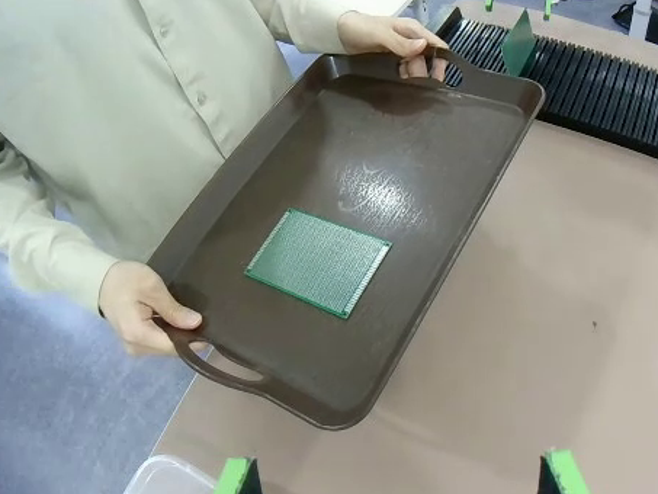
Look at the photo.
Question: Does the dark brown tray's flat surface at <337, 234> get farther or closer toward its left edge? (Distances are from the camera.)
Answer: Farther

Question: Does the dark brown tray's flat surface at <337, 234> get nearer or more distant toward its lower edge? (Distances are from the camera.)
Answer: Nearer

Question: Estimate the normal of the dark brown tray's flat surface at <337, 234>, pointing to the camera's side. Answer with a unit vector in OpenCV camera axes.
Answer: x=-0.32, y=-0.51, z=-0.80

